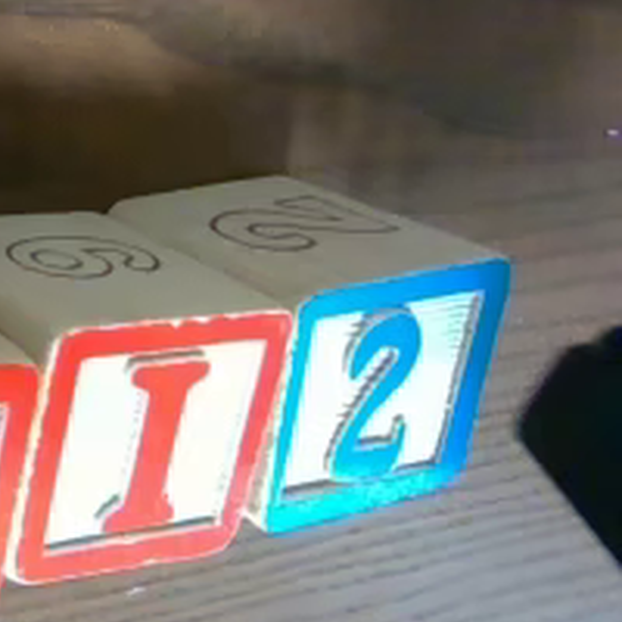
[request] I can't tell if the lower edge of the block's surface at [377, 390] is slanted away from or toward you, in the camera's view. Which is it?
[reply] away
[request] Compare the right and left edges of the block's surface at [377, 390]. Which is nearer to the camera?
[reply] left
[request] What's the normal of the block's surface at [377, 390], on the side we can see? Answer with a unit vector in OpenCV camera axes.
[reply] [0.73, 0.34, -0.59]
